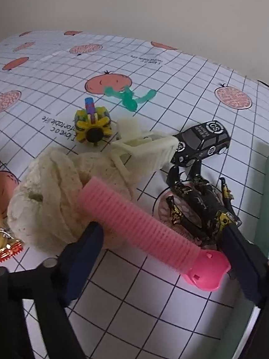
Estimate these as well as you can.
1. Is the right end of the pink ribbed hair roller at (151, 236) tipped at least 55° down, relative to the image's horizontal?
nope
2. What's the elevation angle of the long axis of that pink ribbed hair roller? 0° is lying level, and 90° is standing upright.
14°
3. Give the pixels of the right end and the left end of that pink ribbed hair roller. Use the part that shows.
(223, 278) and (83, 186)
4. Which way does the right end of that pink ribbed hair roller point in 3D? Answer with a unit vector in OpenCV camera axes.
(0.81, 0.58, -0.06)
